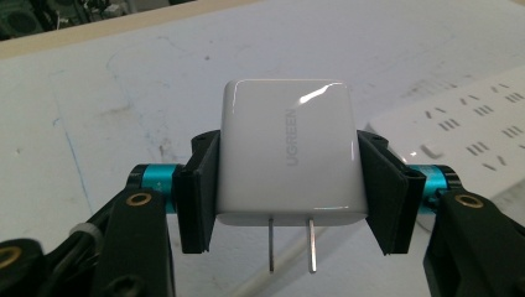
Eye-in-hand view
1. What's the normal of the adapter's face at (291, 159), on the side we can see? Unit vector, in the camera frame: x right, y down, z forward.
(0.00, -0.41, -0.91)
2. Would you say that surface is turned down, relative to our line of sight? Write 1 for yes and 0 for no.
0
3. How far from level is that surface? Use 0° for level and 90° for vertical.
15°
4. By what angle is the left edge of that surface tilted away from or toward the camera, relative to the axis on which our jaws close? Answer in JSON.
{"direction": "none", "degrees": 0}
